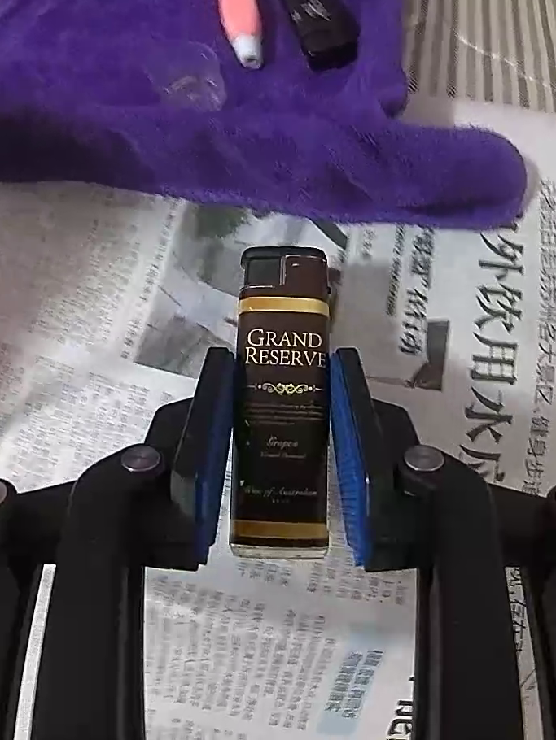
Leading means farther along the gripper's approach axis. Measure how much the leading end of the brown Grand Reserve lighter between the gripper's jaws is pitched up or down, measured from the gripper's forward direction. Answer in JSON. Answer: {"direction": "up", "degrees": 46}
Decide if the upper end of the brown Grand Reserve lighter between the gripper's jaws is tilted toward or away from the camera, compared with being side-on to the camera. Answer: away
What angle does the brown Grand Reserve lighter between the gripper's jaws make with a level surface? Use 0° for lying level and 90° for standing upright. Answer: 2 degrees
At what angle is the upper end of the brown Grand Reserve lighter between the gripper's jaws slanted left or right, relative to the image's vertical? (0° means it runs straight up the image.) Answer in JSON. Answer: {"direction": "right", "degrees": 2}
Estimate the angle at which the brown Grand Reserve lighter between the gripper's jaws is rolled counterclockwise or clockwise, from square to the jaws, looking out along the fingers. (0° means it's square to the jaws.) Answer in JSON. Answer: {"direction": "clockwise", "degrees": 2}
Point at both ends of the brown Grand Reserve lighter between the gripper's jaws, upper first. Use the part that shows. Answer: (287, 246) and (279, 556)
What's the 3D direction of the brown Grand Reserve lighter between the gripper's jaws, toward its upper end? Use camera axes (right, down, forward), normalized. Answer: x=0.03, y=-0.97, z=0.24
